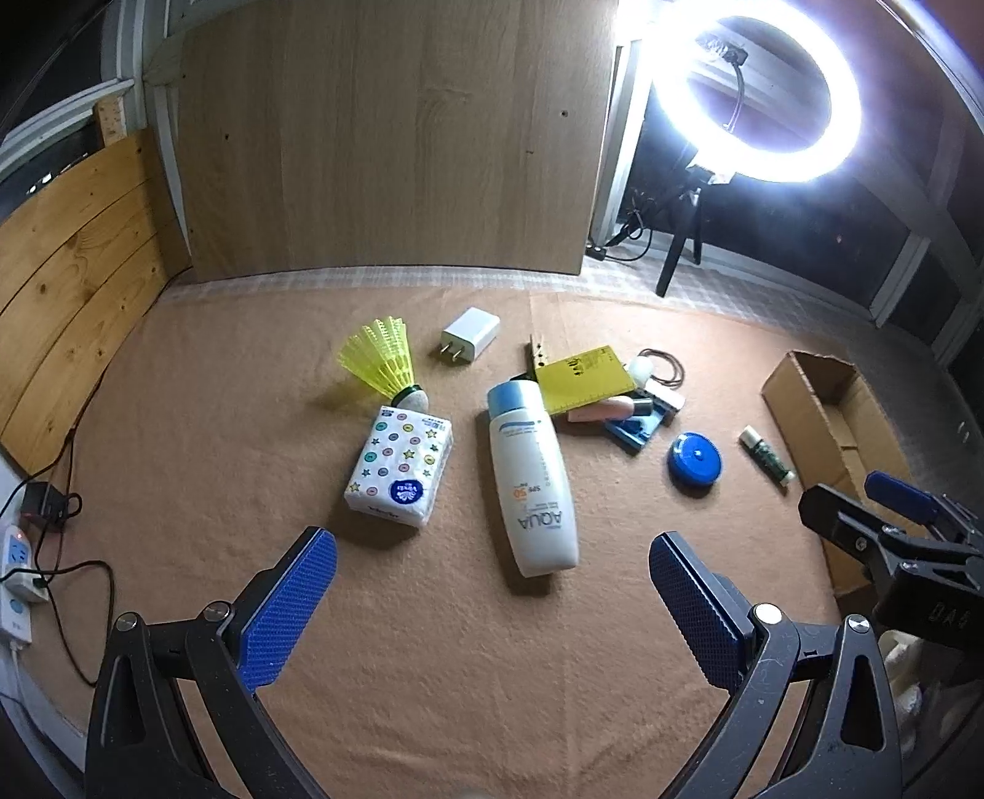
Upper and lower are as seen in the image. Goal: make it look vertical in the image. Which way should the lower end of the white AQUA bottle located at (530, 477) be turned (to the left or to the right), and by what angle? Turn it left by 13°
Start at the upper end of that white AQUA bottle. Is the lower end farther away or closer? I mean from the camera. Closer
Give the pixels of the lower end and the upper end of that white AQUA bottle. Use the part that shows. (552, 572) and (507, 381)
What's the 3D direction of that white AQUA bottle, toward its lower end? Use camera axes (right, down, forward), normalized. (0.16, 0.79, -0.59)
